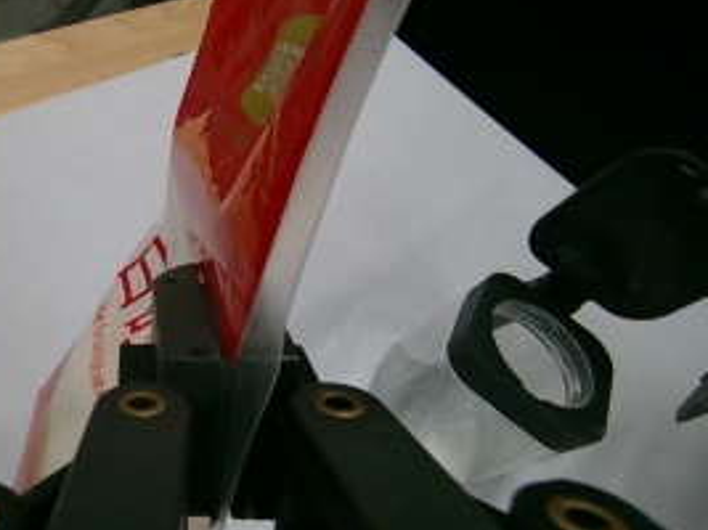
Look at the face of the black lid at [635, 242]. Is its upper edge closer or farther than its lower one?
Closer
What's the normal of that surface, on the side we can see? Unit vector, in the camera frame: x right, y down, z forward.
x=-0.34, y=0.53, z=-0.78
